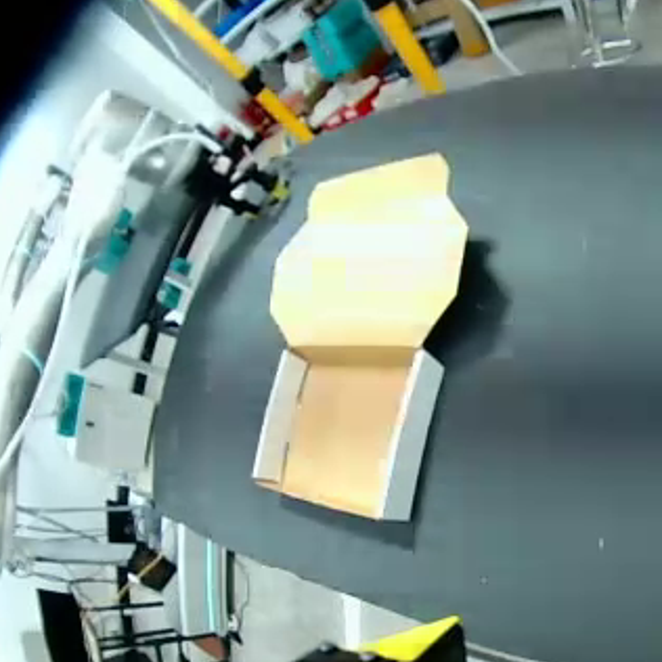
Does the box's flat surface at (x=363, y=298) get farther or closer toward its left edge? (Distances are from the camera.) farther
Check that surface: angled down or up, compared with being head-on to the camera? up
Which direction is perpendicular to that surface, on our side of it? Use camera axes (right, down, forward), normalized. [-0.73, -0.08, -0.68]
